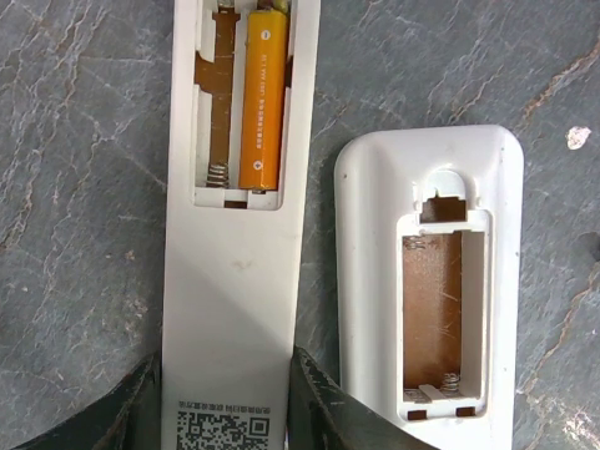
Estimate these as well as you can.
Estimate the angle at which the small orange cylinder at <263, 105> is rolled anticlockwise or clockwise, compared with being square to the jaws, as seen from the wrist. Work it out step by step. Ends: upper <266, 10>; lower <260, 189>
Axis, lower to upper (right, down, forward): [0.04, -1.00, 0.00]
Fingers: [-0.10, -0.66, 0.75]
Result: 3° clockwise
